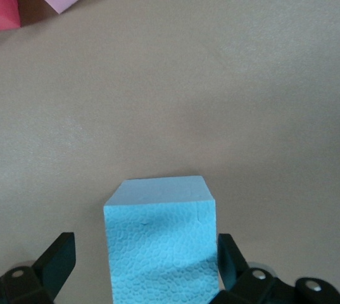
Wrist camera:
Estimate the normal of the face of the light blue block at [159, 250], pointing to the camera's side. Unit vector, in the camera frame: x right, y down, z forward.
(-0.01, 0.09, -1.00)
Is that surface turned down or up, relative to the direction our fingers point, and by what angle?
Down by 1 deg
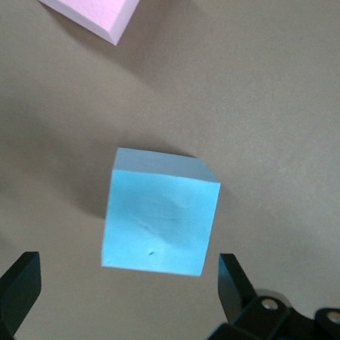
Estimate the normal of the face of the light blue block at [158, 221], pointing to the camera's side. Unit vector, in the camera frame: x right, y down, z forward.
(0.09, 0.25, -0.96)
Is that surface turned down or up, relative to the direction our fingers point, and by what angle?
Down by 7 deg
